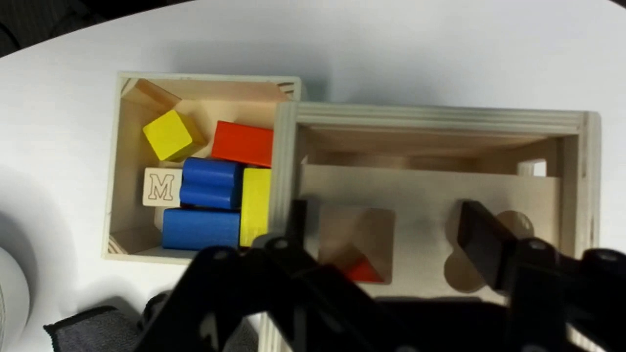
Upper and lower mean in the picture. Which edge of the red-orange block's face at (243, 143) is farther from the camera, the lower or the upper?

The upper edge

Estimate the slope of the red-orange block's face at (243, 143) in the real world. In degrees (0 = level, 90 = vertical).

6 degrees

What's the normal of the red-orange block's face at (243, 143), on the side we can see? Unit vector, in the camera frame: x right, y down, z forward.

x=-0.03, y=-0.13, z=-0.99

